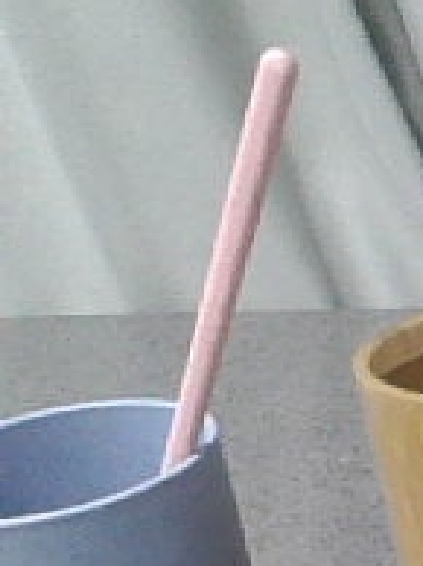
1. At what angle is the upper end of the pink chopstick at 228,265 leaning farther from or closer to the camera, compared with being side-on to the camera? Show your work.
Ends: upper 283,51; lower 174,473
Axis, lower to upper (right, down, forward): [0.23, -0.83, -0.50]
Result: Closer to the camera by 30°
